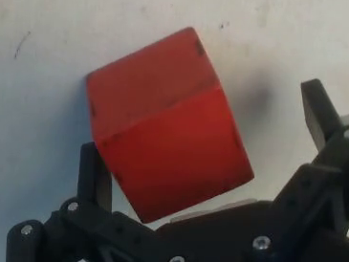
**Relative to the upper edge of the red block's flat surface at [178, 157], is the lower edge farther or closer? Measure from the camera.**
Farther.

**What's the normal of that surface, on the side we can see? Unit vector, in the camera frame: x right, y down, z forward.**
[0.17, 0.52, -0.84]

